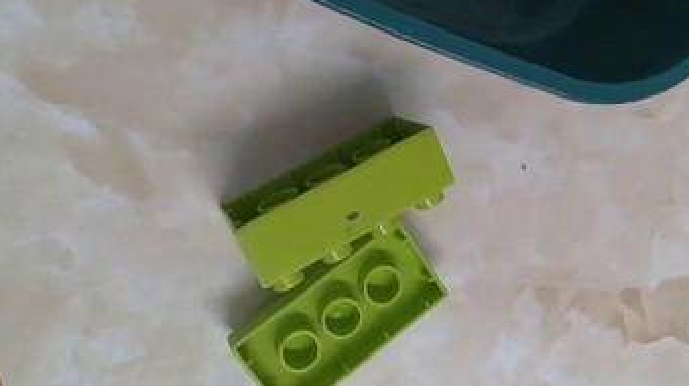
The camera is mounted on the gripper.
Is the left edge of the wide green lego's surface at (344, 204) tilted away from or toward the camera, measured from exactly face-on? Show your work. Normal (right, down, forward): (0.27, 0.18, -0.95)
Result: toward
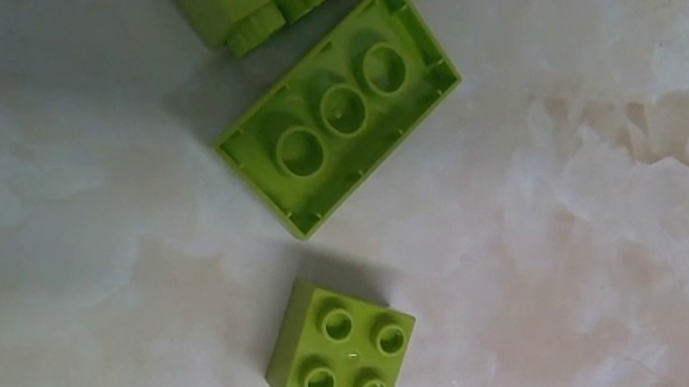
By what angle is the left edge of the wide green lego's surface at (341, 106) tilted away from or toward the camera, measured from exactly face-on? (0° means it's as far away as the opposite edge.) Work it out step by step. Normal (right, down, forward): (0.28, -0.04, -0.96)
Result: toward by 17°
